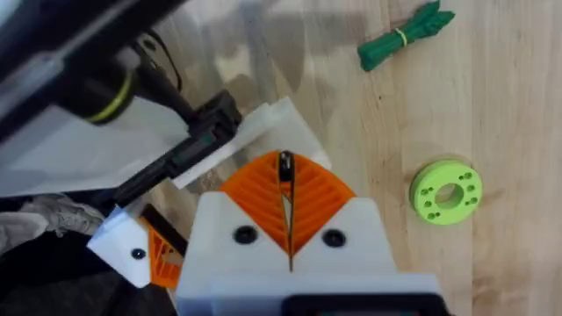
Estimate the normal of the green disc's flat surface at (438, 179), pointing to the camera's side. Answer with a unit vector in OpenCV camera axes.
[0.04, 0.35, -0.94]
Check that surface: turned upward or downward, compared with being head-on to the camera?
down
